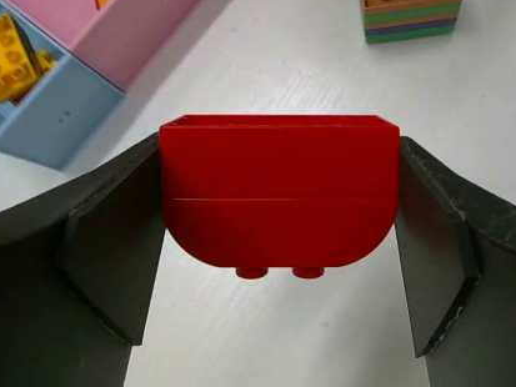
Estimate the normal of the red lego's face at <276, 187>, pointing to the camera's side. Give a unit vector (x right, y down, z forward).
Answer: [-0.07, 0.28, -0.96]
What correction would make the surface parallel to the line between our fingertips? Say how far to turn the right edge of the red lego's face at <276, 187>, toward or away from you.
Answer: Turn it toward me by 1°
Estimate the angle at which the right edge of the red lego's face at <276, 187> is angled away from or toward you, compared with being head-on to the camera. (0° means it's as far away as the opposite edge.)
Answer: Toward by 2°
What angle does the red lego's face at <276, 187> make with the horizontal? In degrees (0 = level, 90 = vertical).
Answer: 27°
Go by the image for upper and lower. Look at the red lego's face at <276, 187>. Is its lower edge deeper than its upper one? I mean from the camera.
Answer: Yep
